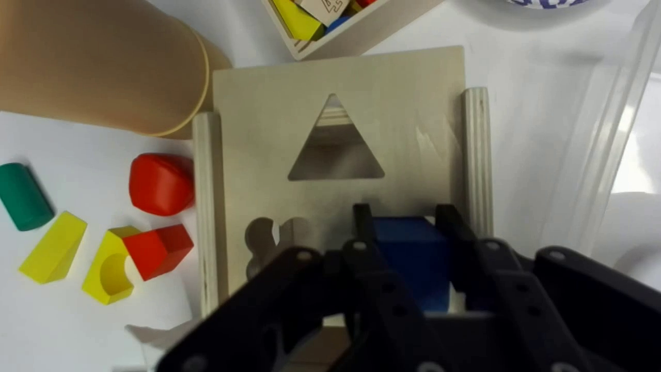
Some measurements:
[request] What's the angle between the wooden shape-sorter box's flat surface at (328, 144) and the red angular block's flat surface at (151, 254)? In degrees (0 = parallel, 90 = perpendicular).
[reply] 6°.
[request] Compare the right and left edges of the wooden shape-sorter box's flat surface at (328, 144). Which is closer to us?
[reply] Right.
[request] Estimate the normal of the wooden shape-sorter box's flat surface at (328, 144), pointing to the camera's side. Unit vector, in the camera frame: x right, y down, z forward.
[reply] (-0.17, 0.07, -0.98)
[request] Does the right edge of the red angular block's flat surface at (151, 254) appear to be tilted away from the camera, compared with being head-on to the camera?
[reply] No.
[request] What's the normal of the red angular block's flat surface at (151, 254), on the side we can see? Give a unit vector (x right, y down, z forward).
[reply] (-0.14, -0.03, -0.99)
